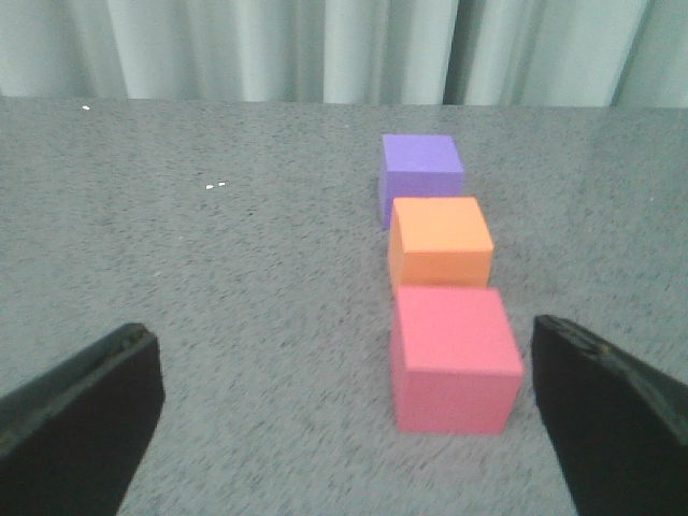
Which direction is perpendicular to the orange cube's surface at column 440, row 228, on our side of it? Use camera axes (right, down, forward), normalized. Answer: x=0.01, y=-0.75, z=-0.66
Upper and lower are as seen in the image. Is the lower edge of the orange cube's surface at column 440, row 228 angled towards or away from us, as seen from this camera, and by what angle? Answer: 52° towards.
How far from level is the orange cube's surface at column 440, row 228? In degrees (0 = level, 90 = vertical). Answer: 1°.
